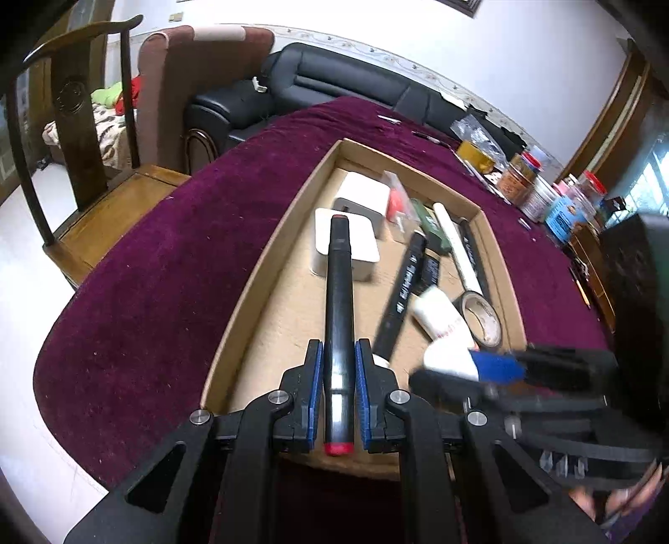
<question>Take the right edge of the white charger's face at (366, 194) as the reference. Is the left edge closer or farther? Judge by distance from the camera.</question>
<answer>Closer</answer>
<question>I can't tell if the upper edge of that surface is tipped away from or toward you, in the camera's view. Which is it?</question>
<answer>Away</answer>
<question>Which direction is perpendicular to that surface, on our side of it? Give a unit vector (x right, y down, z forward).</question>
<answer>x=0.31, y=-0.61, z=-0.73</answer>
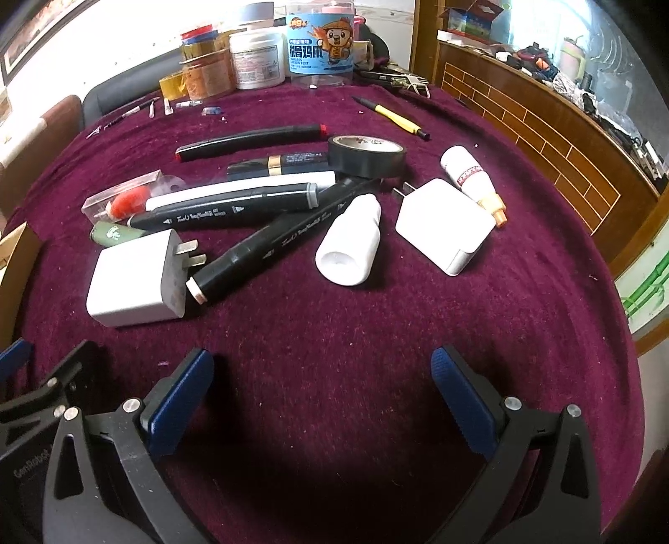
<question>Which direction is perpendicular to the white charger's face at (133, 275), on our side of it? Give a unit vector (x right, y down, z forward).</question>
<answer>x=0.01, y=-0.48, z=-0.88</answer>
